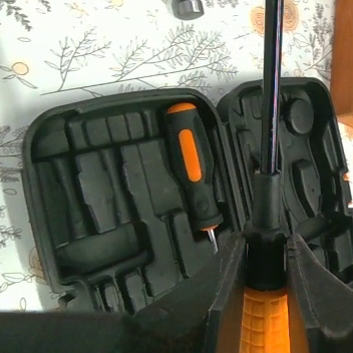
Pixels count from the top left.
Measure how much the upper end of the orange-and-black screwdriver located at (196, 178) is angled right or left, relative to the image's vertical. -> 12° left.
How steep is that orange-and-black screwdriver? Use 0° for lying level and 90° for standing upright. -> 4°.
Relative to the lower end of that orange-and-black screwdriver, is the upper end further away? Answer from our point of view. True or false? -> False.
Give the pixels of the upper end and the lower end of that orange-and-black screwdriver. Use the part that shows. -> (180, 103) and (211, 252)
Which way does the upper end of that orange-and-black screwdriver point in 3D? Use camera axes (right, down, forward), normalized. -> x=-0.20, y=-0.97, z=-0.16
